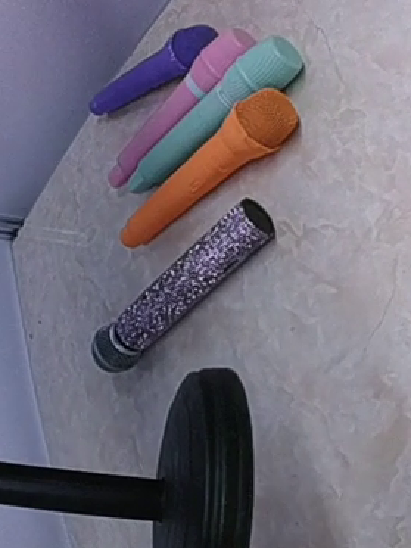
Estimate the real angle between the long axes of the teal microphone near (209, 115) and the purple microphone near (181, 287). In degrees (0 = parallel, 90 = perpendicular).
18°

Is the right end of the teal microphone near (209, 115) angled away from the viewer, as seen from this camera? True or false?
false

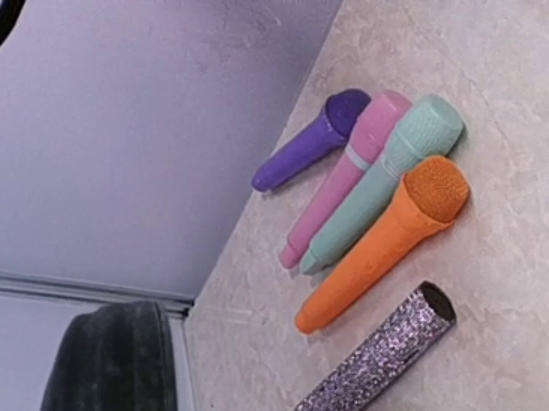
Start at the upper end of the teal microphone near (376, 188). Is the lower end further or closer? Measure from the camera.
further

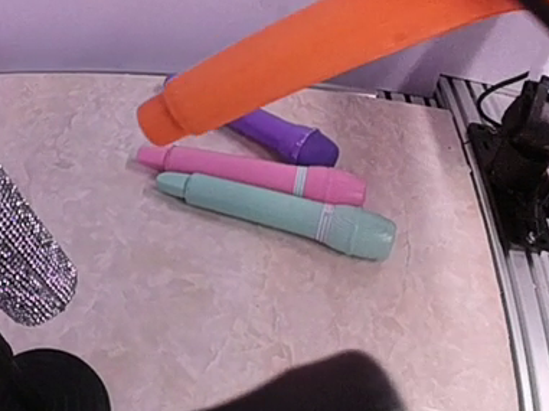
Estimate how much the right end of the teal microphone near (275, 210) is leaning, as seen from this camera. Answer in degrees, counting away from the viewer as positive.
-9

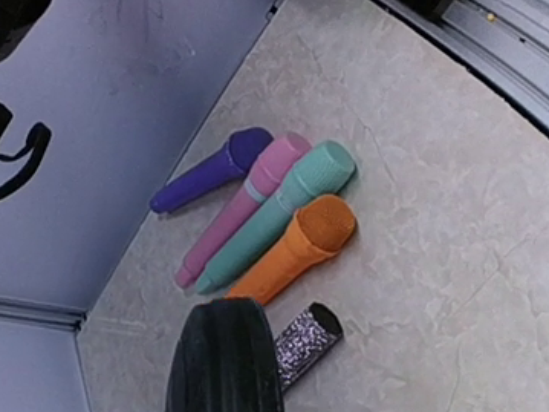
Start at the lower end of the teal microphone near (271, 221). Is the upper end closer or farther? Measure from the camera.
closer

